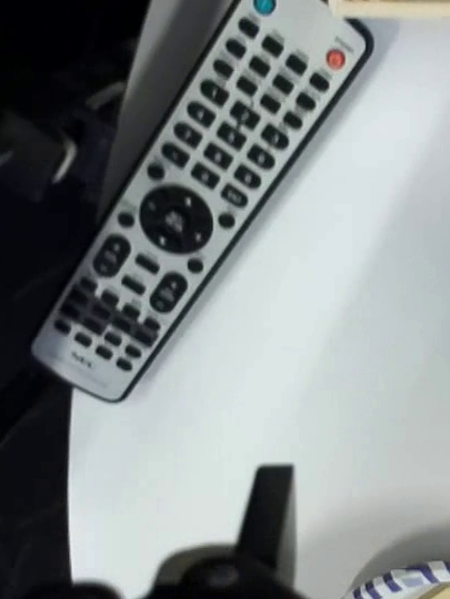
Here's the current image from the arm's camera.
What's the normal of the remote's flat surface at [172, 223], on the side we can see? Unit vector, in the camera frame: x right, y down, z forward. [-0.26, 0.31, -0.92]
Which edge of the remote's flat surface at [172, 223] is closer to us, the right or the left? Right.
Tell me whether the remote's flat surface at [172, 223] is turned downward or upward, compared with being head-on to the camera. Down.
